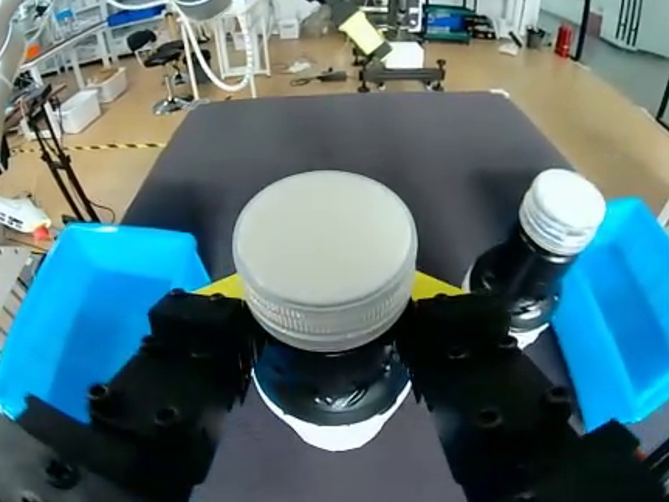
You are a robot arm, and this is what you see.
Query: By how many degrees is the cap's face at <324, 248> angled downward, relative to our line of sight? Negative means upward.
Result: -31
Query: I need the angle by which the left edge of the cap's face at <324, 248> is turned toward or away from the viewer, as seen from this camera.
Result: 3 degrees away from the viewer
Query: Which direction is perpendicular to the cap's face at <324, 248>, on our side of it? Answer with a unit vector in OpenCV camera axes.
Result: x=-0.02, y=-0.51, z=-0.86
